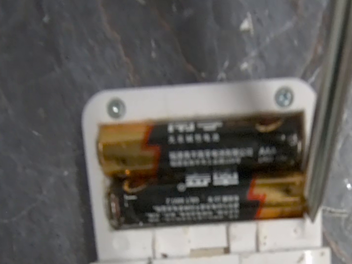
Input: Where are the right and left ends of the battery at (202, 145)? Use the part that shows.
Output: (303, 139) and (97, 151)
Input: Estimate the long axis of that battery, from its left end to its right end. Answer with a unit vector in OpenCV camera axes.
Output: x=0.99, y=-0.08, z=-0.09
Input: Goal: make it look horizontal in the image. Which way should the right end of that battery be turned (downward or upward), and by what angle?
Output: turn it down by 3 degrees
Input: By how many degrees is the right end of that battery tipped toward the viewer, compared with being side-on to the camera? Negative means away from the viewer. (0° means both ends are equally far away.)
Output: 1
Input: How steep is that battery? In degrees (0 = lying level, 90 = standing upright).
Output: 3 degrees
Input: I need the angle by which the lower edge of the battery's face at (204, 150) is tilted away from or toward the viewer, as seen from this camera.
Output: toward by 6 degrees
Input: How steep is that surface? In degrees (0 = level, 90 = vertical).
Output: 6 degrees
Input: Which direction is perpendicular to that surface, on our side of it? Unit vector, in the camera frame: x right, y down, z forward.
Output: x=-0.10, y=-0.15, z=-0.98
